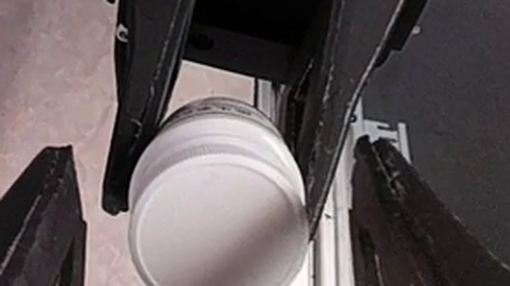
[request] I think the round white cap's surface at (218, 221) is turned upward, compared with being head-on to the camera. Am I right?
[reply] Nope.
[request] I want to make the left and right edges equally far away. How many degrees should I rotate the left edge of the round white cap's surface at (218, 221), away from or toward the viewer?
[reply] Turn it away from the viewer by 6°.
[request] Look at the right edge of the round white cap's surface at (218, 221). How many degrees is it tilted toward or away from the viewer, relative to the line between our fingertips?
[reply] Away by 5°.
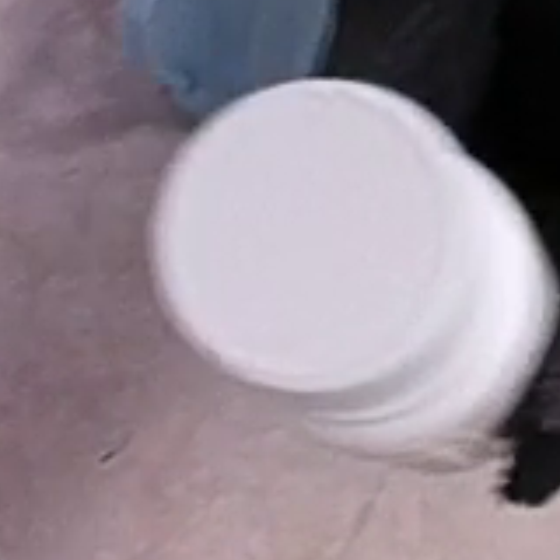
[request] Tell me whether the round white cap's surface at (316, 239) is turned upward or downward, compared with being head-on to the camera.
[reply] Up.
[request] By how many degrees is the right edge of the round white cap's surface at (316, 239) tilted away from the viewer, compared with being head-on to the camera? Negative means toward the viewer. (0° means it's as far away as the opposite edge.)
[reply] -15
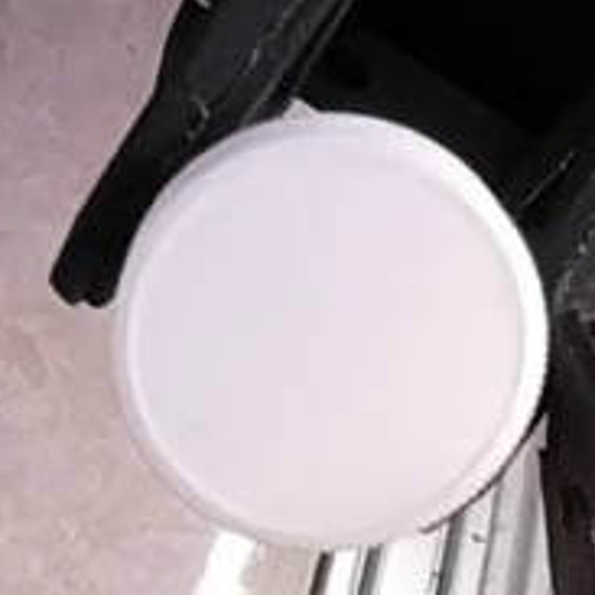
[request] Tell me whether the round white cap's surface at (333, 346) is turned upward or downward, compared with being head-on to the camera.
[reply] Down.
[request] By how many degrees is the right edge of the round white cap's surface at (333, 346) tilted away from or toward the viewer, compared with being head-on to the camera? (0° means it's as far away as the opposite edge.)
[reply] 0°.
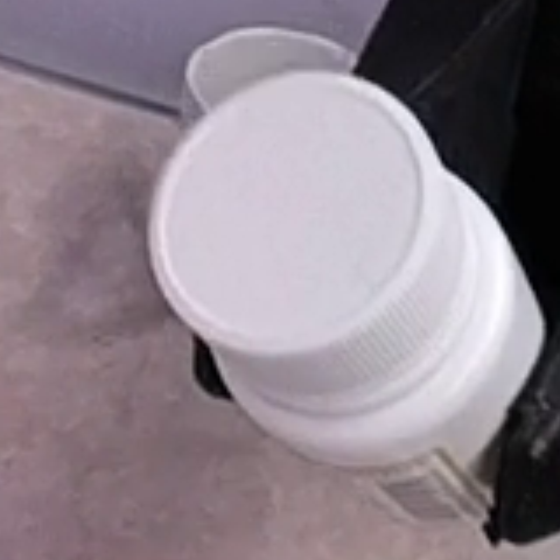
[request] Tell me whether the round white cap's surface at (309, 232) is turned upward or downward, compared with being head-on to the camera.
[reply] Up.
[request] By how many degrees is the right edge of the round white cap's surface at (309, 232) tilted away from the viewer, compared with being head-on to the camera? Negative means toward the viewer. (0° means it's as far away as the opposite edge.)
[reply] -20
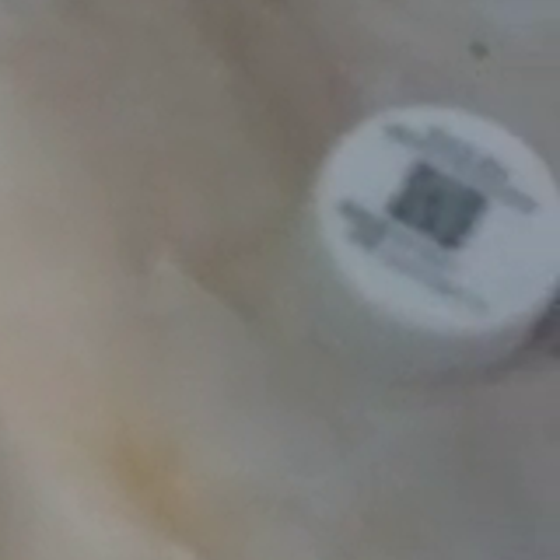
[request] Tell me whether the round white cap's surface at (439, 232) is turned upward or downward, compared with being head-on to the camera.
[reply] Up.
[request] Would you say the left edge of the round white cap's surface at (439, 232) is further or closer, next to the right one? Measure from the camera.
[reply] Closer.
